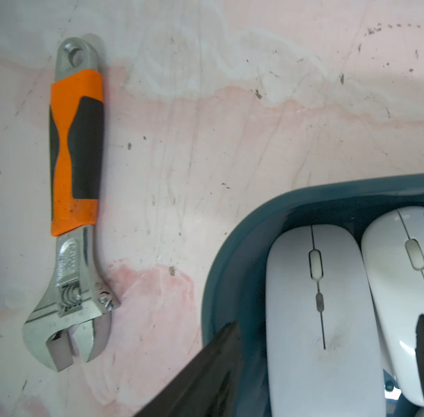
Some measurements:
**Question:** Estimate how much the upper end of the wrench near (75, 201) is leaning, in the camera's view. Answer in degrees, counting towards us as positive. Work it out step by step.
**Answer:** Ends: upper (78, 37); lower (73, 366)
Axis, lower to upper (right, down, forward): (0.01, -1.00, -0.05)
Result: 2

